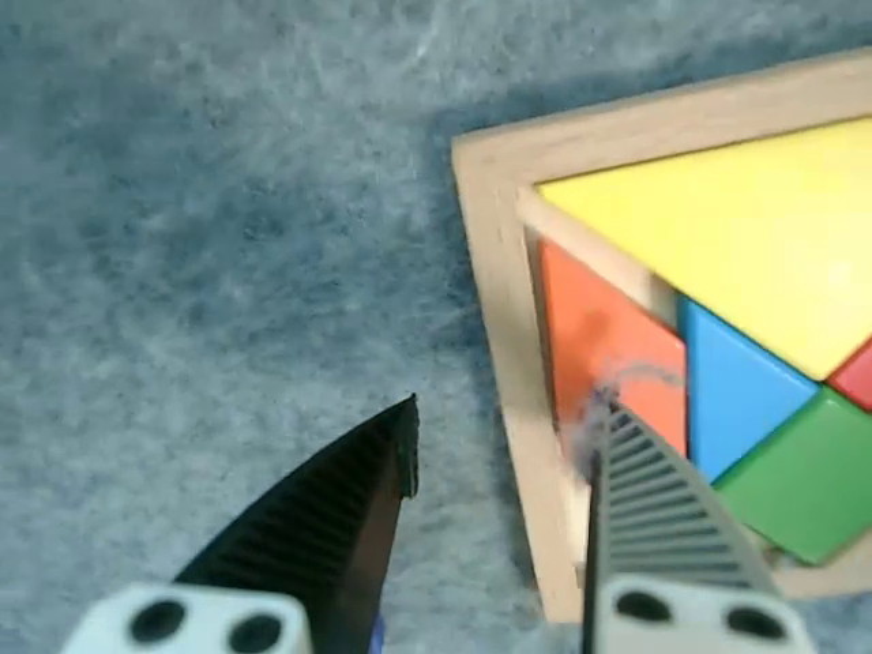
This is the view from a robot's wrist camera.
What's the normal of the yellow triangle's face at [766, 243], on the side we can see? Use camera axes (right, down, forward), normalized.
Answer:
x=-0.06, y=0.42, z=-0.91
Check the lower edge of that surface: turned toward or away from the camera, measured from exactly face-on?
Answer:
Away
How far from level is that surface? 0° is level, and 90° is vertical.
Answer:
1 deg
